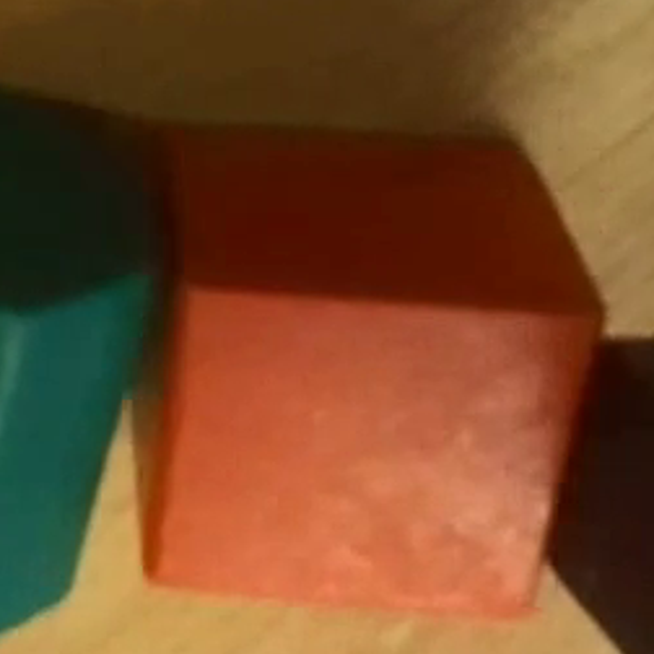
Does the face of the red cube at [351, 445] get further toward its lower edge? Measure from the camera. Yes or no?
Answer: Yes.
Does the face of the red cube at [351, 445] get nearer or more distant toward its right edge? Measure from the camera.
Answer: More distant.
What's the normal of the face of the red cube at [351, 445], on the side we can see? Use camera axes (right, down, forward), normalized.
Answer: x=0.11, y=0.50, z=-0.86
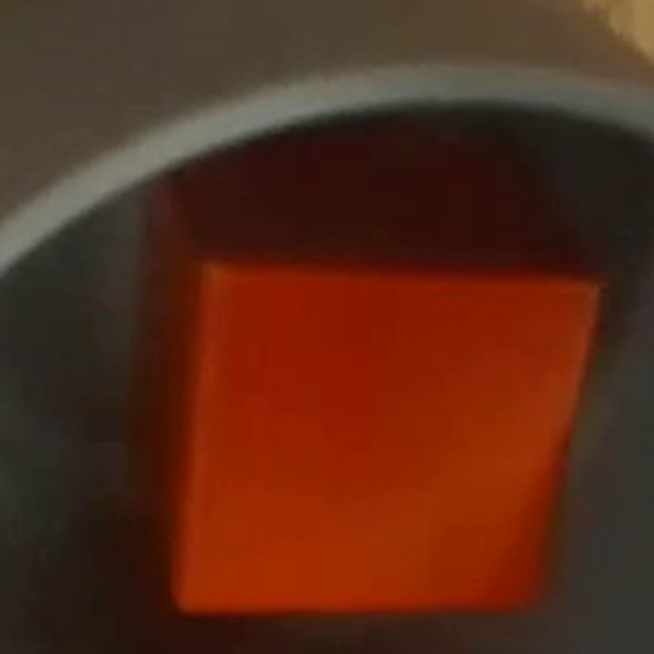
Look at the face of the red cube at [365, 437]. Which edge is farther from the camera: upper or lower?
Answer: The lower edge.
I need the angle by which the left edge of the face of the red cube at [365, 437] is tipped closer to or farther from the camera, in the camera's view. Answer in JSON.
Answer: {"direction": "closer", "degrees": 11}
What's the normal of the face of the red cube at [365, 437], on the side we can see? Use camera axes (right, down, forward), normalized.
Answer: x=0.15, y=0.43, z=-0.89
